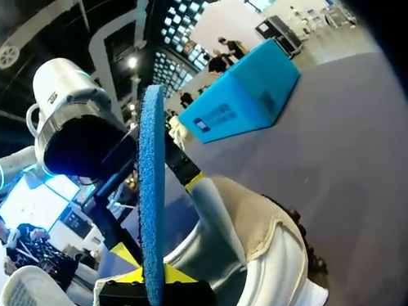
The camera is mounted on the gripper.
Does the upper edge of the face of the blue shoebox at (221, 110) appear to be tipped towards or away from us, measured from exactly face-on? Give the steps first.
Normal (right, down, forward): x=-0.61, y=0.71, z=-0.36
Result: towards
